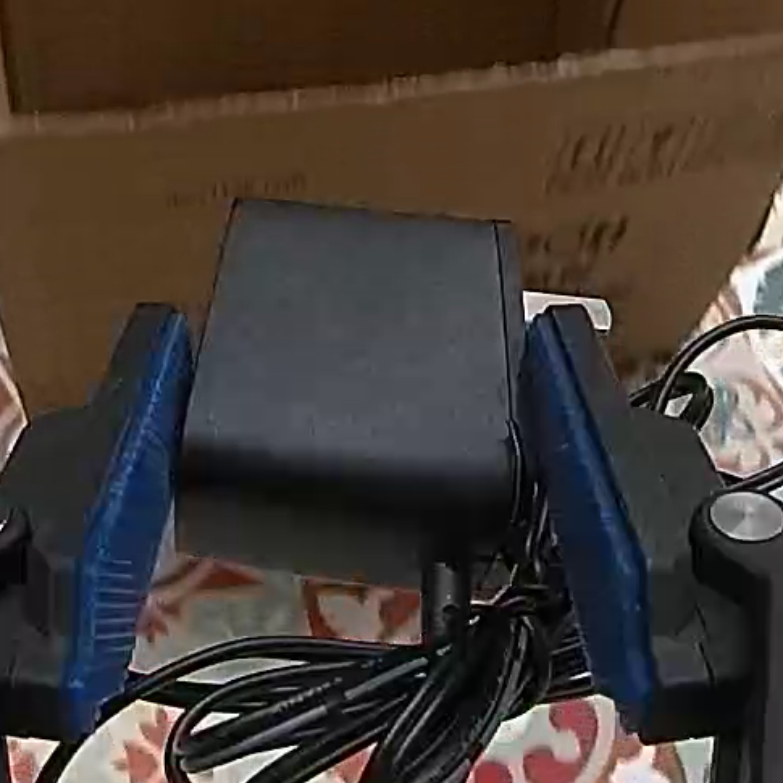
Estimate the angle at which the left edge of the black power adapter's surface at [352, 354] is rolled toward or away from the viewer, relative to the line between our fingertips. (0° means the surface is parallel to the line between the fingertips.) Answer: Toward by 4°.
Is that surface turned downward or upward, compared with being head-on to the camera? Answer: Up.
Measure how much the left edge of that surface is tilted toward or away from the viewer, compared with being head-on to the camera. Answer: Toward by 5°.
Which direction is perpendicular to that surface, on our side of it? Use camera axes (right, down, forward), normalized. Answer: [0.10, -0.57, -0.82]
